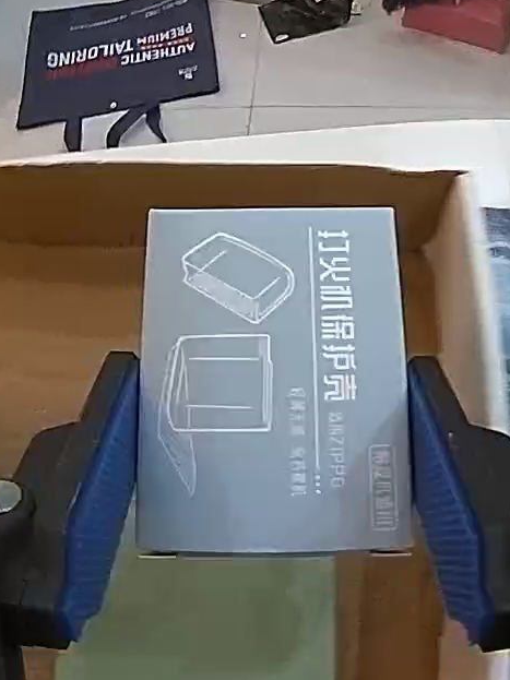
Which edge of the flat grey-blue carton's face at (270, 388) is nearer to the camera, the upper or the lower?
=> the lower edge
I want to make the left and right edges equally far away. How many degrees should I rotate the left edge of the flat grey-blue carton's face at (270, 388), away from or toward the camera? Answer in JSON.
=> {"turn": "toward", "degrees": 1}
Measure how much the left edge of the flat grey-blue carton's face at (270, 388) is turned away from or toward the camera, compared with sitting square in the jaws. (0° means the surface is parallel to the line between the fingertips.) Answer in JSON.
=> {"direction": "away", "degrees": 2}
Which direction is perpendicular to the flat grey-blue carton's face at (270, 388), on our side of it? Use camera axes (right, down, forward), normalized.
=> x=-0.04, y=-0.24, z=-0.97
